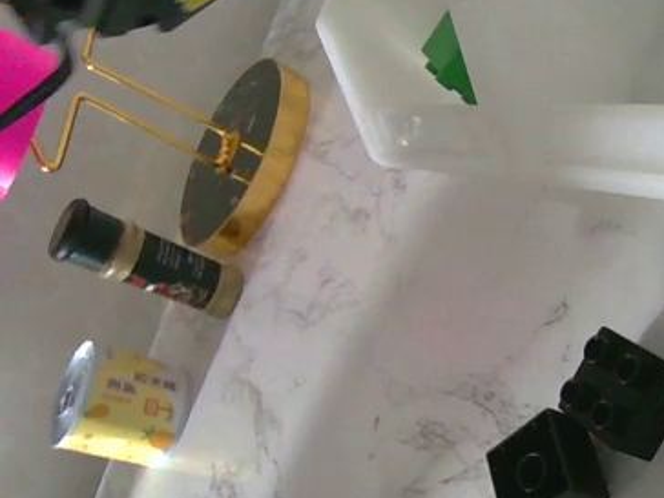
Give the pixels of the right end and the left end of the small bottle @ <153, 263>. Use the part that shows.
<239, 296> and <55, 226>
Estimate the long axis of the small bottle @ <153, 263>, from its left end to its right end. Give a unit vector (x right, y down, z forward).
(0.83, 0.38, 0.41)
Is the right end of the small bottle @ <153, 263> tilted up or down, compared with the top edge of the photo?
Down
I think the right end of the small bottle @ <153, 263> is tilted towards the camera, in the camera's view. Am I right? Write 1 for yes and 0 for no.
0
